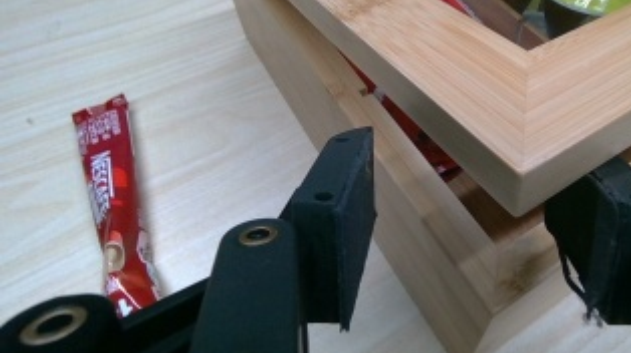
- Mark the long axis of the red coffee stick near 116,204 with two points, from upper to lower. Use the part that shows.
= 96,96 and 136,312
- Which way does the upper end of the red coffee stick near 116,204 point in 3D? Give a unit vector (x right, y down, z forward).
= [-0.38, -0.70, 0.60]
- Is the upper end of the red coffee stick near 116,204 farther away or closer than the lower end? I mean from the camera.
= Farther away
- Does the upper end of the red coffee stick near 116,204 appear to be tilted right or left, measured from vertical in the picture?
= Left
